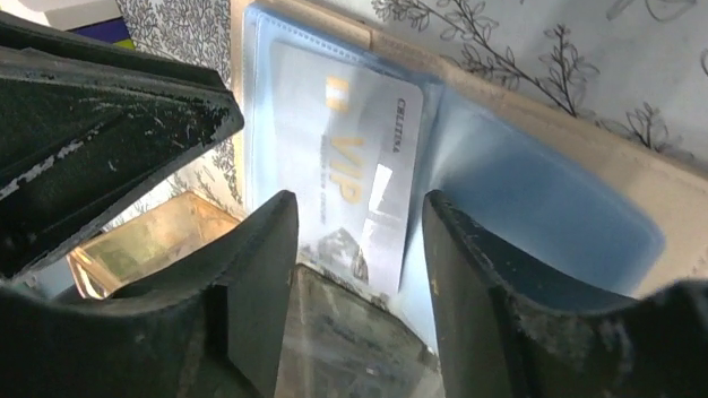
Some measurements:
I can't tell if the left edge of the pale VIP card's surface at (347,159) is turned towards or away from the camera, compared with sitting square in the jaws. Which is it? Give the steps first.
Normal (right, down, forward): (-0.56, 0.50, -0.66)
Line between the fingertips: (1.00, 0.00, -0.03)
Result: away
